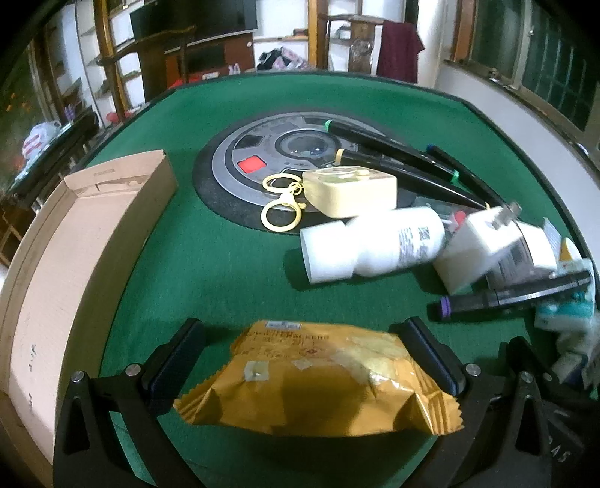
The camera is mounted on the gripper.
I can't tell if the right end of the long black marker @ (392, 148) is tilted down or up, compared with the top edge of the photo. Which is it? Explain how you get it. Ends: right (457, 180); left (324, 124)
Result: down
